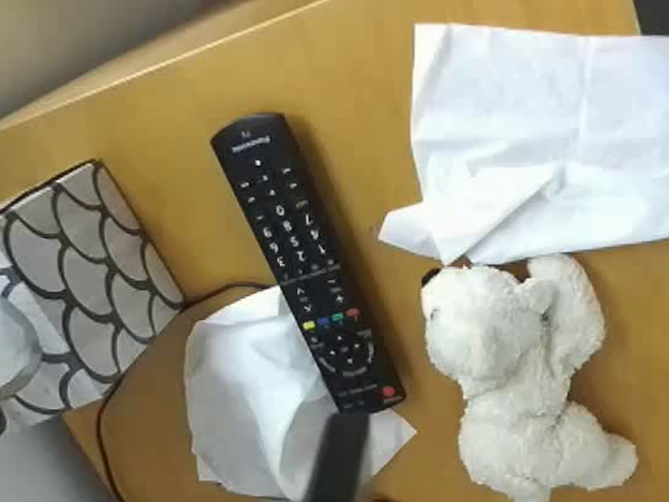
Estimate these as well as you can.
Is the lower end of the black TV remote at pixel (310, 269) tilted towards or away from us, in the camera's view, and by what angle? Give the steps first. Ends: lower (374, 413); upper (242, 117)
Axis, upper to lower (right, down, forward): [0.37, 0.88, 0.30]
Result: 18° away from us
